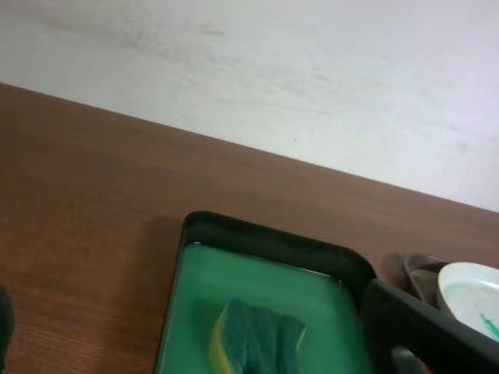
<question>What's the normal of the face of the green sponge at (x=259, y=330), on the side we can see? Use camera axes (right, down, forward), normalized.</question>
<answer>(0.37, -0.79, -0.49)</answer>
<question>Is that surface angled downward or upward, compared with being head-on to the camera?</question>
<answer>Up</answer>
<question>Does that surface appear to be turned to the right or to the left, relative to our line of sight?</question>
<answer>Right</answer>
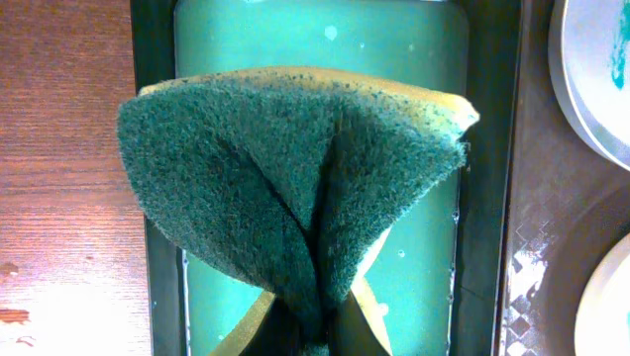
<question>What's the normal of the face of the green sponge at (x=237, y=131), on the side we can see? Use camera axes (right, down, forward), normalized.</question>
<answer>(-0.05, 0.26, -0.96)</answer>
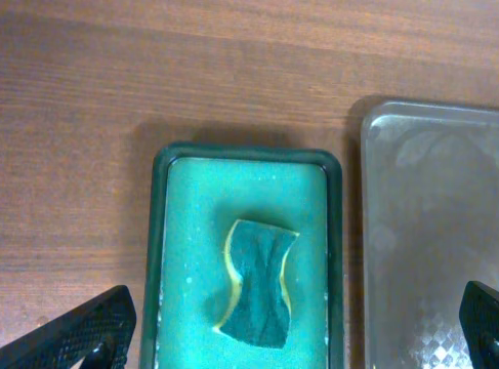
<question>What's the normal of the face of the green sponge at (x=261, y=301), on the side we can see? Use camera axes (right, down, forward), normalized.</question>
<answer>(0.07, -0.20, -0.98)</answer>
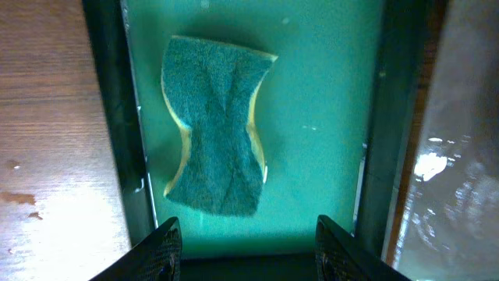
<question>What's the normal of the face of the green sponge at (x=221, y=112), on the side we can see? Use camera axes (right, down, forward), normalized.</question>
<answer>(0.15, 0.24, -0.96)</answer>
